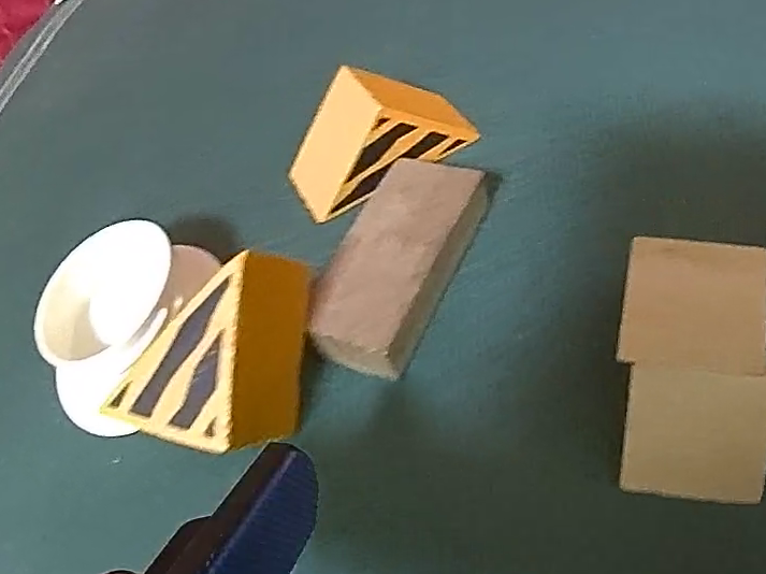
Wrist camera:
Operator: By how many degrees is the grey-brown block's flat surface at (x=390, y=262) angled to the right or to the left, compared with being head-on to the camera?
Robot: Left by 18 degrees.
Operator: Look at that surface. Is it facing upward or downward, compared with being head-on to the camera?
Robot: Up.
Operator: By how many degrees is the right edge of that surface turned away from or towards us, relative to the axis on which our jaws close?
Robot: Towards by 3 degrees.
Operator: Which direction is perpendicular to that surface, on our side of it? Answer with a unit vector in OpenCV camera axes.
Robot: [-0.26, -0.59, -0.77]
